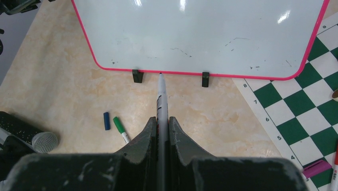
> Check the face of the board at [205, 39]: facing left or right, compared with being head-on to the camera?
left
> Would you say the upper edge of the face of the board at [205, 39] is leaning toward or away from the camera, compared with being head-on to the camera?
toward the camera
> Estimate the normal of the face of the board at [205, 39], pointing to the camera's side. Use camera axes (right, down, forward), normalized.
[-0.32, 0.57, -0.76]
